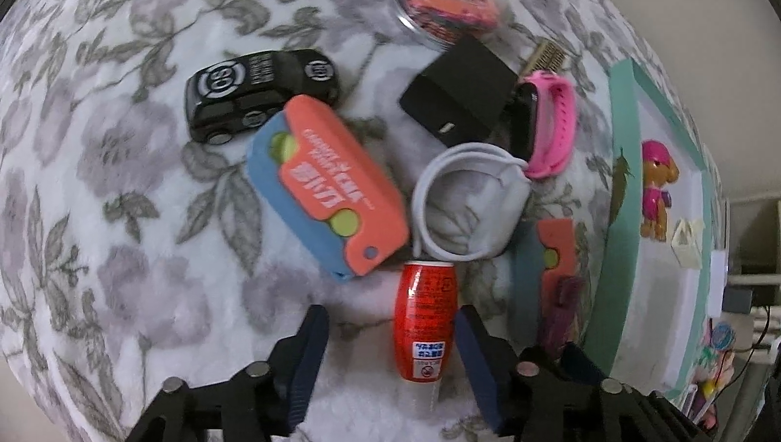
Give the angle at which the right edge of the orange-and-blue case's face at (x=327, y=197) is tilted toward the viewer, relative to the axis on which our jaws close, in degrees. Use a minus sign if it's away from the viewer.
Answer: -6
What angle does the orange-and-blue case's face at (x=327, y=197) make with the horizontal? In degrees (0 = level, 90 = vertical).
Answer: 12°.
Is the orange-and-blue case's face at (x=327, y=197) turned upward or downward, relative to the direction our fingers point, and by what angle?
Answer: 6° up.
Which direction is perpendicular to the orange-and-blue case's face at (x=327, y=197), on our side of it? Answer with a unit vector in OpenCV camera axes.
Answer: [0.11, 0.11, -0.99]
